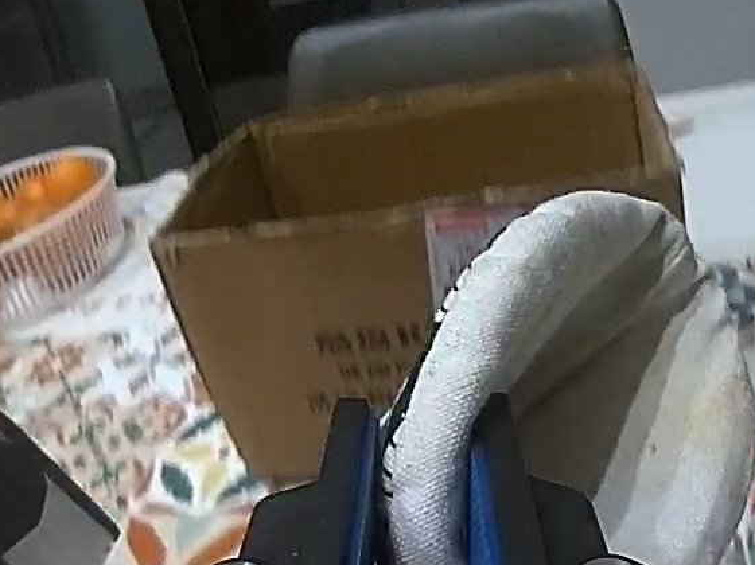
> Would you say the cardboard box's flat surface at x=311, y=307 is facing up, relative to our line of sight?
nope
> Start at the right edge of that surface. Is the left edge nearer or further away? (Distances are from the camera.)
further away
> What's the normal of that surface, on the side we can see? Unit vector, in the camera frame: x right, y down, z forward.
x=-0.19, y=0.54, z=-0.82
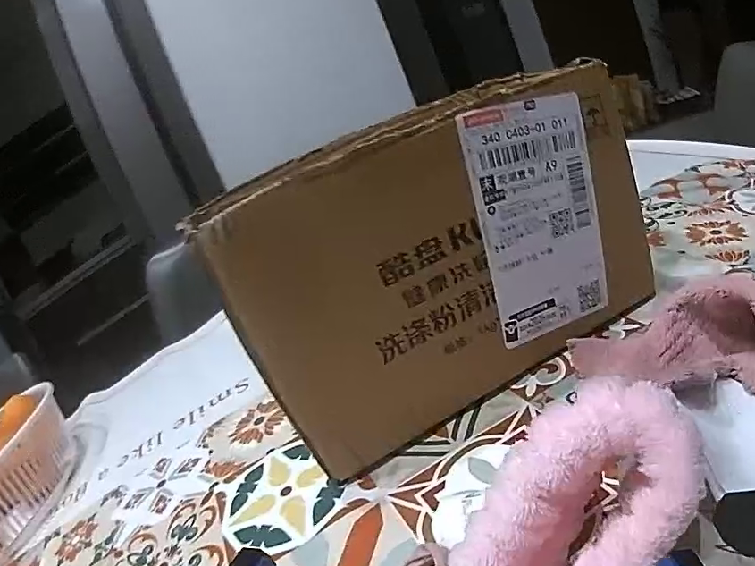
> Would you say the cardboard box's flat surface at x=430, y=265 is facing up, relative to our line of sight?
nope
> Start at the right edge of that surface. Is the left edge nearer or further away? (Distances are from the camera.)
nearer
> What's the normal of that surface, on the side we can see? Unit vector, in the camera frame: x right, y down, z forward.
x=0.32, y=0.20, z=-0.92
